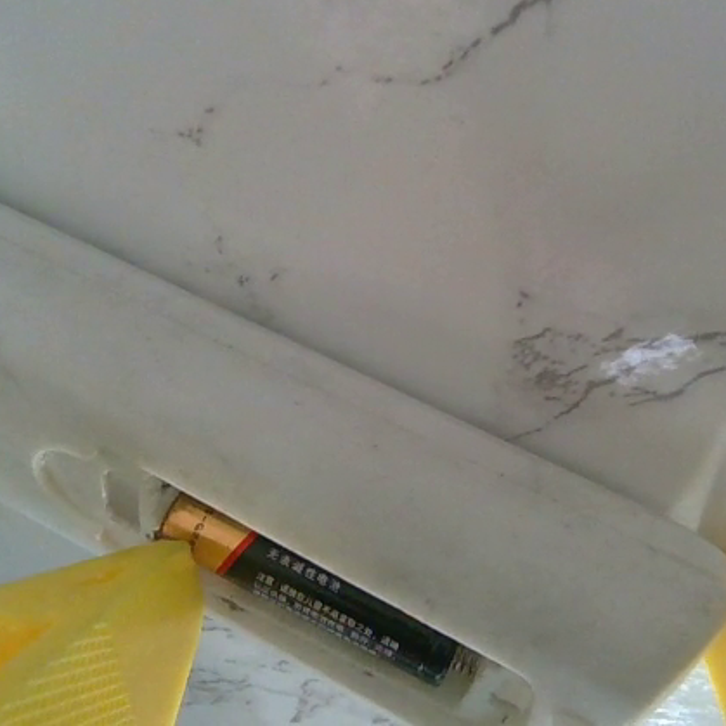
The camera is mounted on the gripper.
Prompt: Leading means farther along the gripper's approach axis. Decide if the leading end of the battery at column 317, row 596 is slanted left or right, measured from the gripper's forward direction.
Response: Left

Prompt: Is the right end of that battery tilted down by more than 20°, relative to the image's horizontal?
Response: Yes

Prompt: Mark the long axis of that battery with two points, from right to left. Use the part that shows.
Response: column 471, row 677 and column 165, row 514

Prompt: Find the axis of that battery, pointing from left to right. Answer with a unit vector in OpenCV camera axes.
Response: (0.88, 0.43, -0.19)

